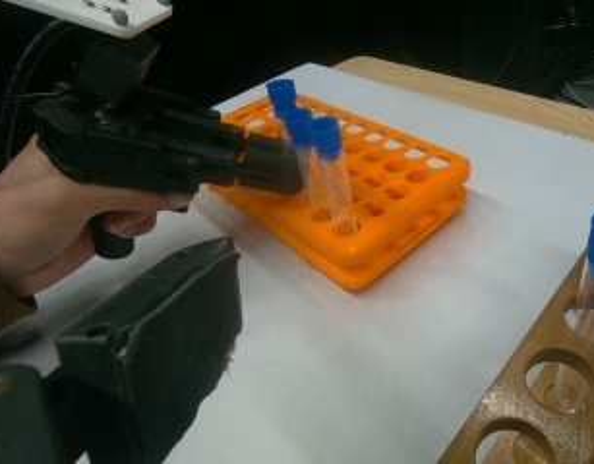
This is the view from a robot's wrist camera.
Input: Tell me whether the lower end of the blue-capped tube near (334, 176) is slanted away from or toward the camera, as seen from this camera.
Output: away
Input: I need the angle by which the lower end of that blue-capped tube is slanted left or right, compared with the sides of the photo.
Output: 12 deg right
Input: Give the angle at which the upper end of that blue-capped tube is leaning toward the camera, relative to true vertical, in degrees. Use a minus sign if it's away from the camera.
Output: 5
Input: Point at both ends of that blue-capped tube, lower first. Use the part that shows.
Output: (347, 235) and (322, 116)
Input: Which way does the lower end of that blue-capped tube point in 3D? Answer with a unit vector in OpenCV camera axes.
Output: [0.22, 0.68, 0.70]
